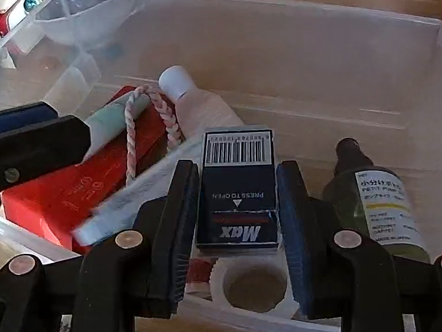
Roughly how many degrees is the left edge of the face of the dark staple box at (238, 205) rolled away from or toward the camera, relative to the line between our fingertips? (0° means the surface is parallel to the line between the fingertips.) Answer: 7 degrees away from the camera
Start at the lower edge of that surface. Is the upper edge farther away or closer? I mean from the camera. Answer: farther away
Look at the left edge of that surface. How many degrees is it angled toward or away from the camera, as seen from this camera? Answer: 7 degrees away from the camera
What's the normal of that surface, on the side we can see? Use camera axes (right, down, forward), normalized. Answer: [-0.15, -0.41, -0.90]
